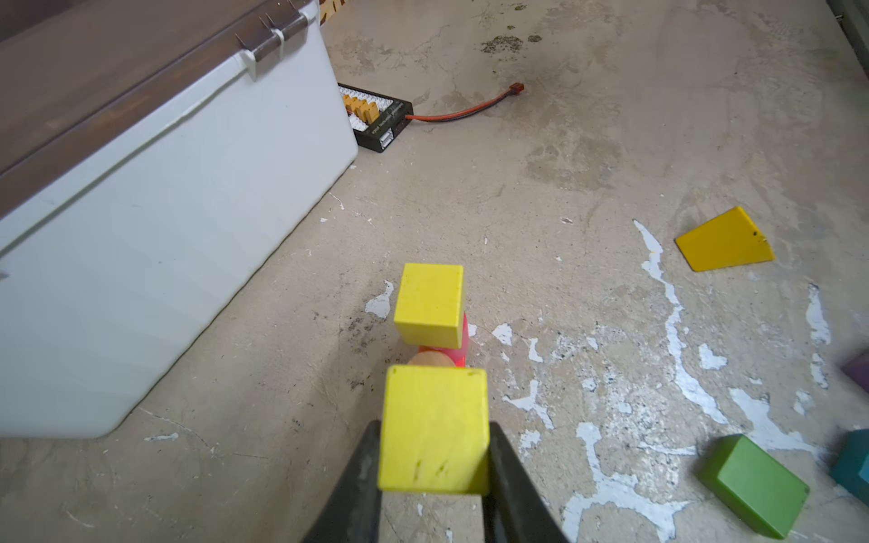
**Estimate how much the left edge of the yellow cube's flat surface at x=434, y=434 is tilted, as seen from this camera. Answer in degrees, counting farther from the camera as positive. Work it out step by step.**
Normal (right, down, forward): x=0.07, y=-0.41, z=-0.91
Result: -4

